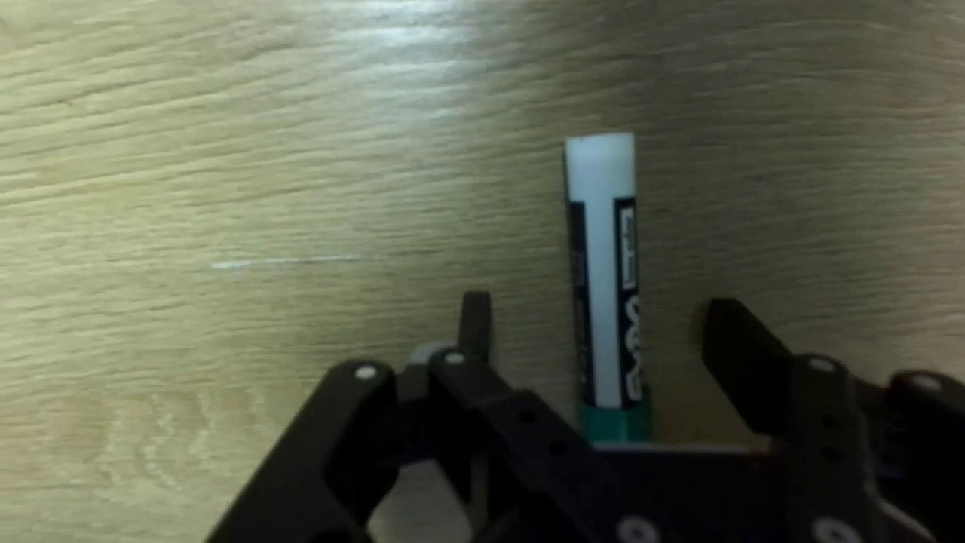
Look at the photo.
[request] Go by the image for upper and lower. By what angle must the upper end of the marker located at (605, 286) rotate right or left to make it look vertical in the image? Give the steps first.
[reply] Ends: upper (594, 134); lower (617, 441)
Result: Turn it right by 4°
